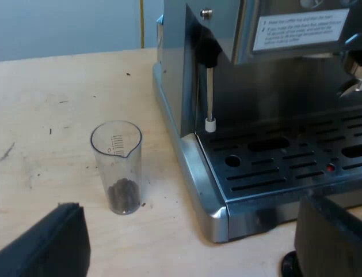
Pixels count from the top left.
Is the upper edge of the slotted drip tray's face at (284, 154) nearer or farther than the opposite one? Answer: farther
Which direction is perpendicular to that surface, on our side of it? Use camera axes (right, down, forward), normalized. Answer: x=0.04, y=-0.72, z=-0.69
